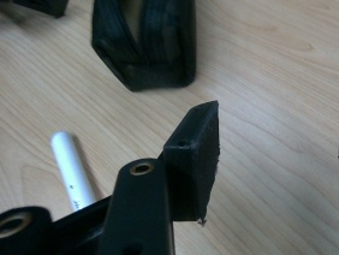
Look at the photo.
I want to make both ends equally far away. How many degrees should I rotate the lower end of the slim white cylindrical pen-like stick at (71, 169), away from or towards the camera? turn it 37° away from the camera
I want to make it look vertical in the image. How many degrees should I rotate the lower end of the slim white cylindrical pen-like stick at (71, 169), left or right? turn it 20° left
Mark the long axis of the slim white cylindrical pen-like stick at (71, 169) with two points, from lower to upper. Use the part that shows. (85, 206) and (57, 132)
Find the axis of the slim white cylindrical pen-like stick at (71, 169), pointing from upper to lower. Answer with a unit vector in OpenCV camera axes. [0.44, 0.68, -0.58]
